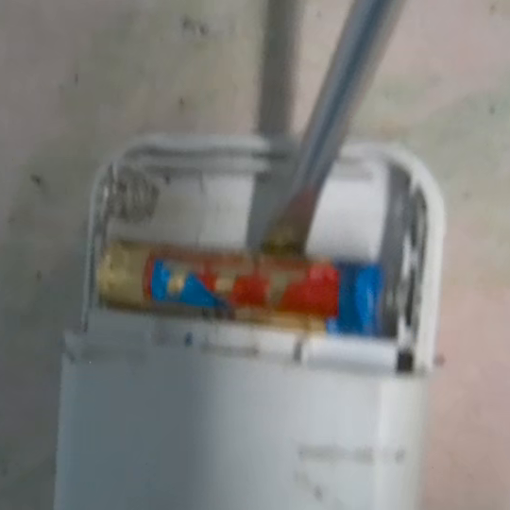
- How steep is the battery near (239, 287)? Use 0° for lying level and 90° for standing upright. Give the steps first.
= Ends: left (97, 270); right (383, 305)
Axis, right to left (right, down, forward): (-0.96, -0.10, 0.26)
Up: (-0.24, -0.02, -0.97)
Result: 1 deg
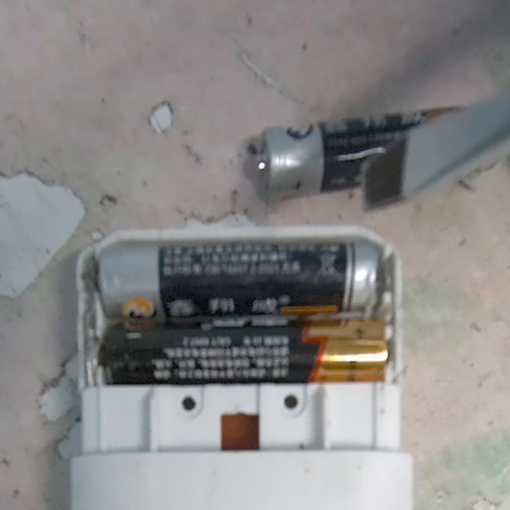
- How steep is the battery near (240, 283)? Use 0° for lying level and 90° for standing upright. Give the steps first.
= Ends: right (381, 274); left (99, 293)
Axis, left to right (right, down, forward): (1.00, -0.05, 0.04)
Up: (0.08, -0.42, -0.90)
Result: 4 deg
